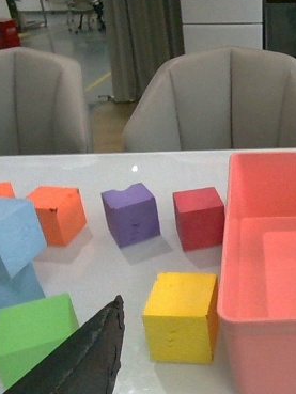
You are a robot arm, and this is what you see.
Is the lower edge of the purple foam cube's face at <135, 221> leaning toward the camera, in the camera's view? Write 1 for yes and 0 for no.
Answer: 0
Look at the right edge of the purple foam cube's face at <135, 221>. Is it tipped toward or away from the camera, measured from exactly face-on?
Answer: away
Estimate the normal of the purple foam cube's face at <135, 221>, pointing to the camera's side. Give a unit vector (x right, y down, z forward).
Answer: [0.33, 0.42, -0.84]
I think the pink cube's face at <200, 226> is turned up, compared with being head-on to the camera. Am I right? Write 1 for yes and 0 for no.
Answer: 0
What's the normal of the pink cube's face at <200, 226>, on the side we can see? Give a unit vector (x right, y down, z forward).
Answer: [0.03, 0.49, -0.87]
